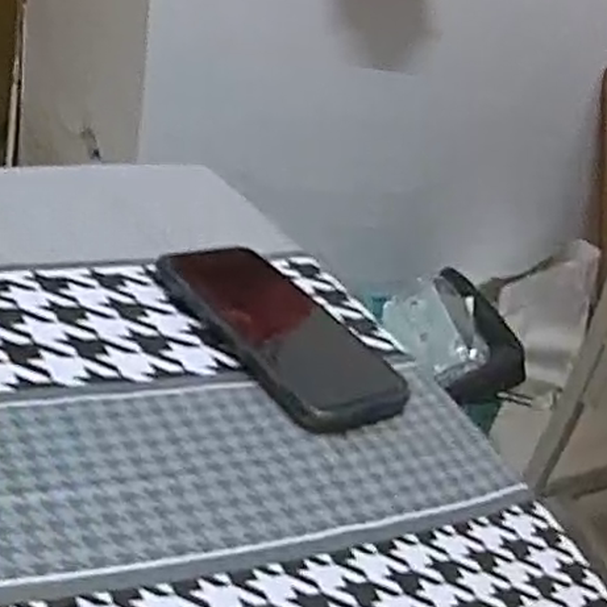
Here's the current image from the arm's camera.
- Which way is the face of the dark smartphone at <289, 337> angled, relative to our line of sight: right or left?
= Right
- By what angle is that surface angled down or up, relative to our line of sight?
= 59° up
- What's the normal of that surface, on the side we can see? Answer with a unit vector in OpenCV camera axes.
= x=0.25, y=-0.85, z=-0.46
